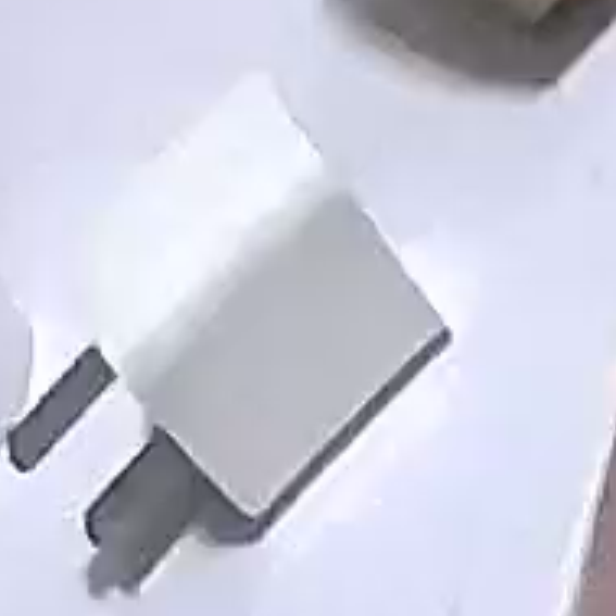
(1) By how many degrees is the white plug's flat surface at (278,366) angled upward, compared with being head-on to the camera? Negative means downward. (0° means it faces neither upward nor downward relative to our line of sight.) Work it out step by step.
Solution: Normal (right, down, forward): (0.37, 0.47, -0.80)
Result: -32
